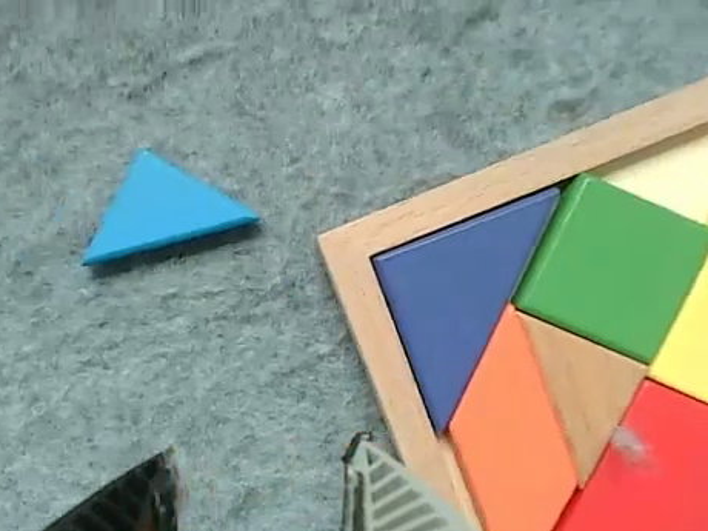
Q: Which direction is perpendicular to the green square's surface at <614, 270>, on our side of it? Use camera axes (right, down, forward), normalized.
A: x=0.13, y=-0.03, z=-0.99
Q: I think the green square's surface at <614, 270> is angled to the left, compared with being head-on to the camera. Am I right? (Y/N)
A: N
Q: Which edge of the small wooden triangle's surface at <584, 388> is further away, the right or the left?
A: Right.
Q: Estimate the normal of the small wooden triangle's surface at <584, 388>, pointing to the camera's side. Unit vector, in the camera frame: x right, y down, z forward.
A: x=0.11, y=-0.01, z=-0.99
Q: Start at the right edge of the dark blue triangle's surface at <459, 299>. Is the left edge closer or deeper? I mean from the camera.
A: Closer.
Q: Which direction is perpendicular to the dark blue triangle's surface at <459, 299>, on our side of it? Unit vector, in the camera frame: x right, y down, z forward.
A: x=0.11, y=-0.03, z=-0.99
